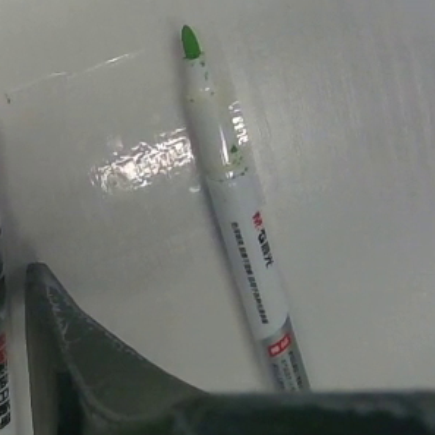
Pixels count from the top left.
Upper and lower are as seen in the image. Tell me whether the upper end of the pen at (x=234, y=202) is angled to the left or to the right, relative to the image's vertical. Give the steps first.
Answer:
Ends: upper (x=182, y=27); lower (x=290, y=391)
Result: to the left
